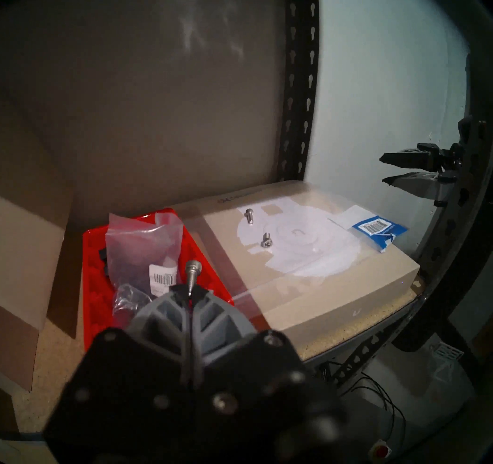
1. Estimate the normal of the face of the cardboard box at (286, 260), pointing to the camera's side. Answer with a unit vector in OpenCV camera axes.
(0.05, -0.81, -0.59)
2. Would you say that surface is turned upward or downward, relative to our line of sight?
upward
